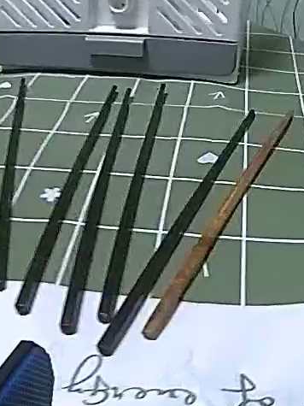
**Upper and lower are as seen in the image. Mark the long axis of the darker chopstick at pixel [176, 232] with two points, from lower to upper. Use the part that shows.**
[102, 354] and [253, 111]

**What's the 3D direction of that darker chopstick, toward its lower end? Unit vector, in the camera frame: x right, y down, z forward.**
(-0.43, 0.59, -0.69)

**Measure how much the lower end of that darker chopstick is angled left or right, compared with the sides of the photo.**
32 degrees left

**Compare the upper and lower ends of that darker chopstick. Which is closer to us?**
the lower end

